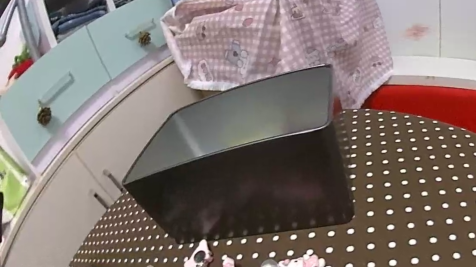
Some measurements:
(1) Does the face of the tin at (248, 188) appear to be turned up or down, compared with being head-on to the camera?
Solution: down
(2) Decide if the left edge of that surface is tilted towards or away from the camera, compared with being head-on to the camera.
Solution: away from the camera
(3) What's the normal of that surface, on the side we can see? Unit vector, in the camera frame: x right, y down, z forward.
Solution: x=-0.24, y=0.54, z=-0.80
